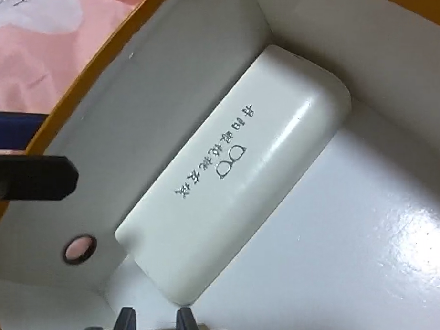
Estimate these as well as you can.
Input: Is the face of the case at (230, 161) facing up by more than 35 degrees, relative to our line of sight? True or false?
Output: false
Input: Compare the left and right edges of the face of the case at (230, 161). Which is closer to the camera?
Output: the right edge
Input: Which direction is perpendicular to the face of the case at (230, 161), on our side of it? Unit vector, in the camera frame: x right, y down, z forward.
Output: [-0.29, -0.32, -0.90]
